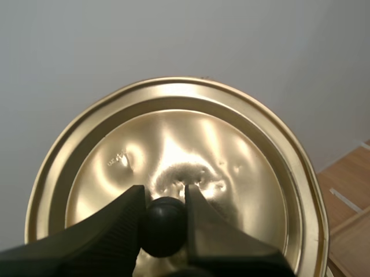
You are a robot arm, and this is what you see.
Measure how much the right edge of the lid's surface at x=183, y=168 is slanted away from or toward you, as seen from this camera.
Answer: 7° toward me
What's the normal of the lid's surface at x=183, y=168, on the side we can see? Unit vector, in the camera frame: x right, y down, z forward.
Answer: x=-0.12, y=-0.15, z=-0.98
